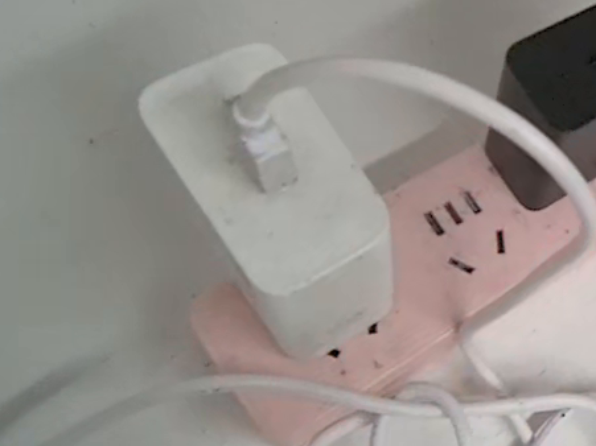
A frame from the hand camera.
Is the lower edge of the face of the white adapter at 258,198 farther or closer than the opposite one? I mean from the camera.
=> closer
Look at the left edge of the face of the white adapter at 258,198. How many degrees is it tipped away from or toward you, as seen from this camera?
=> 7 degrees away
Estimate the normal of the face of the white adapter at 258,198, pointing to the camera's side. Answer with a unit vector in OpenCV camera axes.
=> (-0.08, -0.36, -0.93)
